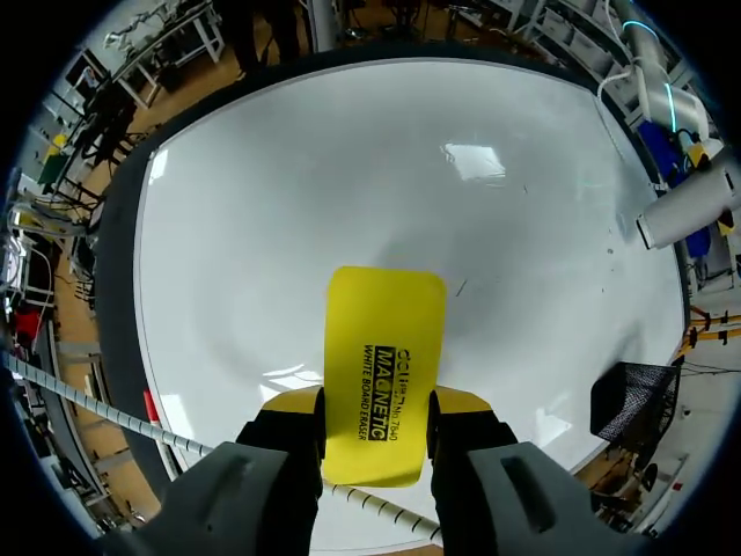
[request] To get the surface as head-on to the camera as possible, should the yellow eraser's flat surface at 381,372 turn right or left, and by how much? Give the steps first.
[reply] Normal (right, down, forward): x=-0.01, y=-0.06, z=-1.00
Result: turn it left by 2 degrees
